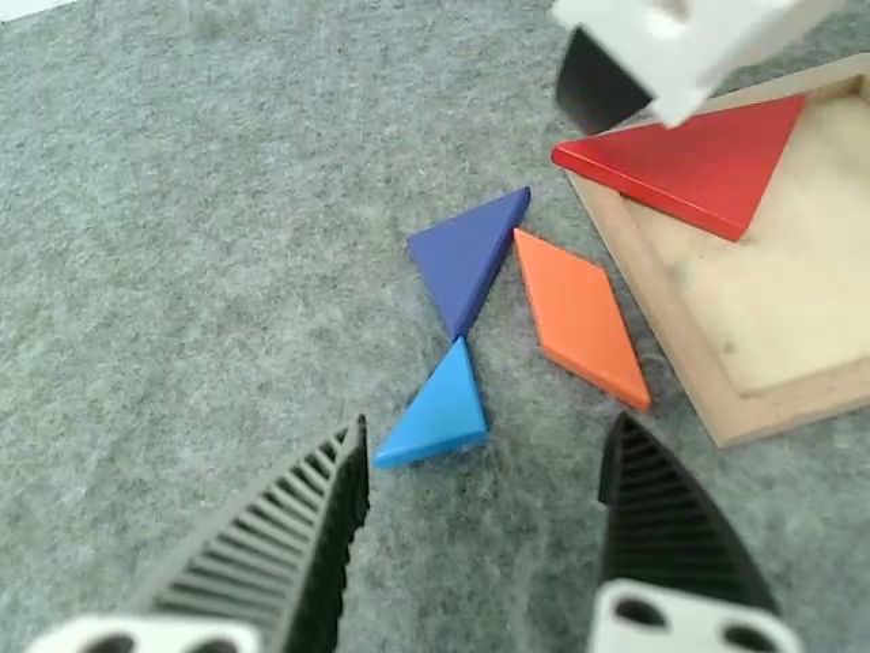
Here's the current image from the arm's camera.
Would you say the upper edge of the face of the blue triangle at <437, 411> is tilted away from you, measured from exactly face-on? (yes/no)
Yes.
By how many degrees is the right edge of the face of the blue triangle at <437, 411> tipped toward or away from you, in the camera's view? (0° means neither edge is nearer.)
Toward me by 15°.
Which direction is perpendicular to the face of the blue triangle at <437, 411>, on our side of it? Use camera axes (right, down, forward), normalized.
(-0.23, -0.54, -0.81)
